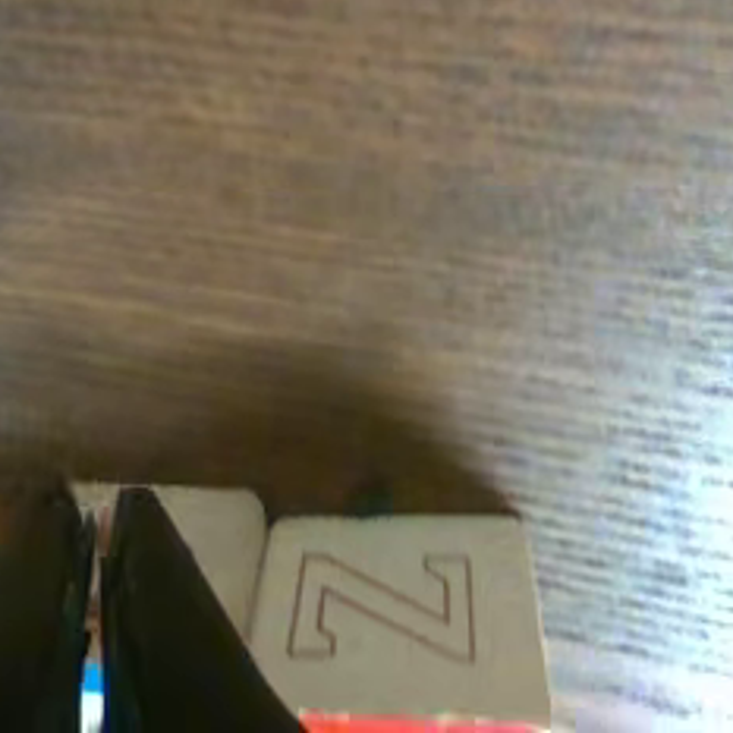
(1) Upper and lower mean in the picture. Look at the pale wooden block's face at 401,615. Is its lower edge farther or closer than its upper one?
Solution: Closer.
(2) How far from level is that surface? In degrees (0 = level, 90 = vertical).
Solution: 89 degrees.
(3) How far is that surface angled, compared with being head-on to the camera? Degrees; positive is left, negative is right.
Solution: 5
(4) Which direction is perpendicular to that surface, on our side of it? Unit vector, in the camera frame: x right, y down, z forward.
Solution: x=-0.09, y=-0.85, z=-0.51
